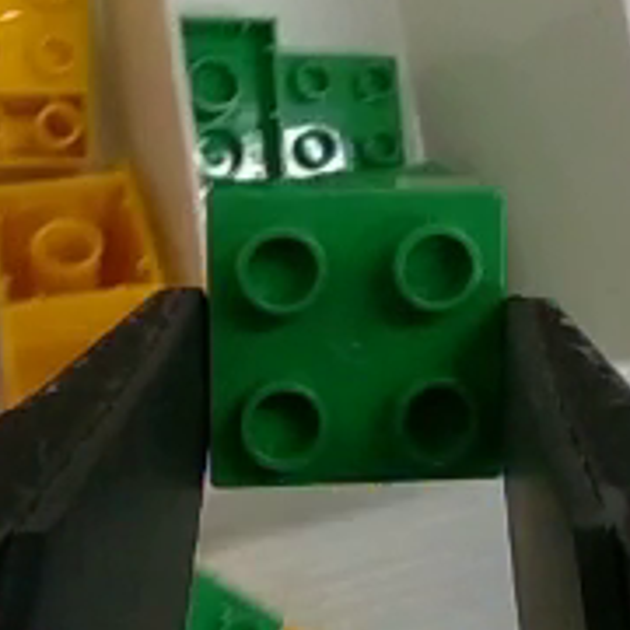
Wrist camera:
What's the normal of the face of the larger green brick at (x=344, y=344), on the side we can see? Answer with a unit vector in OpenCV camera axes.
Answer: x=-0.04, y=0.14, z=-0.99
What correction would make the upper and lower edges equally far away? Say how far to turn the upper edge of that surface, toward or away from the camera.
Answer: turn it away from the camera by 9°
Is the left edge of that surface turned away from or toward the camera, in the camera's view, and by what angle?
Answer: away by 1°
